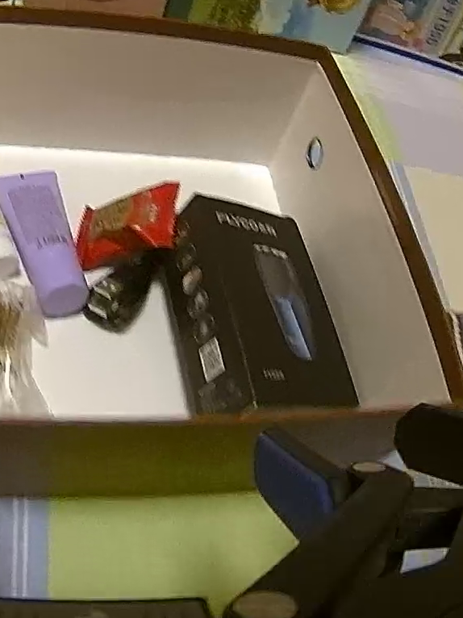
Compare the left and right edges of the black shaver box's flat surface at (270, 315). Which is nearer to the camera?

the left edge

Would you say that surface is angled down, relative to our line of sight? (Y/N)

N

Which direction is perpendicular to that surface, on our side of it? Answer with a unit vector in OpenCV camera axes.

[0.57, -0.50, -0.65]

